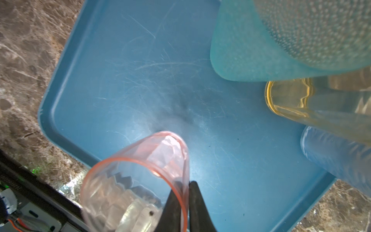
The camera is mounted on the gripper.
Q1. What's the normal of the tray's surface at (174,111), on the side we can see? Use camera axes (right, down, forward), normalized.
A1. (-0.02, 0.18, -0.98)

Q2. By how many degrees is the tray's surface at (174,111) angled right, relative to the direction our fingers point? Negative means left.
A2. -2

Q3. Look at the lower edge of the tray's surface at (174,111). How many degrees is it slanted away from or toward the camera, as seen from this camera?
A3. away from the camera by 9 degrees

